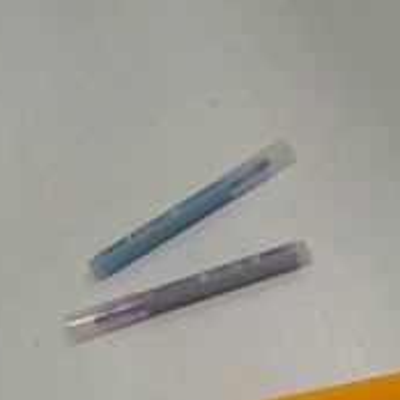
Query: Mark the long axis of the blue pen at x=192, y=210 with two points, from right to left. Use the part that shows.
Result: x=291, y=148 and x=92, y=272
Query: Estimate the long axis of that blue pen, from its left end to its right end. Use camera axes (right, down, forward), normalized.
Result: (0.83, -0.51, 0.23)
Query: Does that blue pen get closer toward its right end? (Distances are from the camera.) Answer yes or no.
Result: No
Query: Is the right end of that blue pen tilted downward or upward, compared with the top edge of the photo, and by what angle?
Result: 32 degrees up
